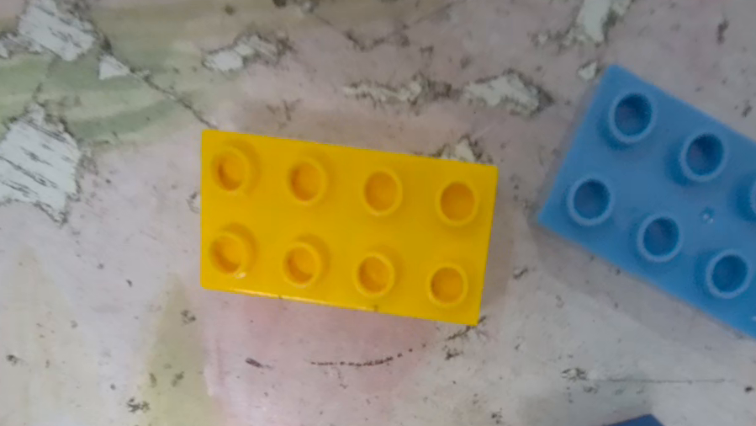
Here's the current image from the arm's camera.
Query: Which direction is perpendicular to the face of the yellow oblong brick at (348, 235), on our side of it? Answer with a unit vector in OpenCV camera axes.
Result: x=-0.13, y=-0.02, z=-0.99
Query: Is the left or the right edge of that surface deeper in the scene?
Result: the left edge
